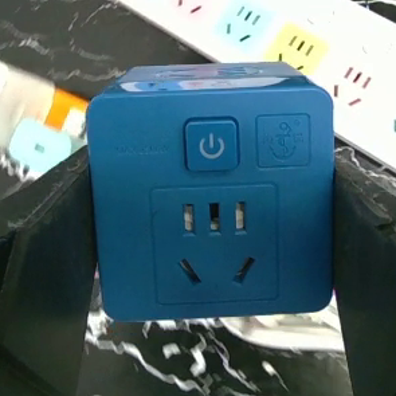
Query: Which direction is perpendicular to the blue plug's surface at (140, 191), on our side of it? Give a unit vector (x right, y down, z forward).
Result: x=-0.02, y=0.31, z=-0.95
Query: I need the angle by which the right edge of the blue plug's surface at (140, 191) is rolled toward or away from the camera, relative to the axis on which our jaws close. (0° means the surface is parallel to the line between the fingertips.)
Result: away from the camera by 2°
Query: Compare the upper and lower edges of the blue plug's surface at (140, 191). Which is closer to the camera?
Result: the upper edge
